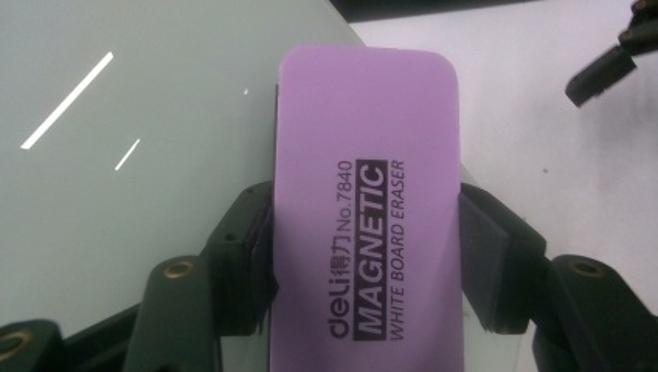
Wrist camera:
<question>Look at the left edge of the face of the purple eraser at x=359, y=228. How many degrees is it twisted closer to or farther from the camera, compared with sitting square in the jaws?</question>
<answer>6° closer.</answer>
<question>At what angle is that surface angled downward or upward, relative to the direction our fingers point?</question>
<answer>24° up.</answer>
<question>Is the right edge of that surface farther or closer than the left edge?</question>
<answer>Farther.</answer>
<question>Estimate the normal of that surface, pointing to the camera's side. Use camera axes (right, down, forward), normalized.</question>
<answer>[0.10, -0.11, -0.99]</answer>
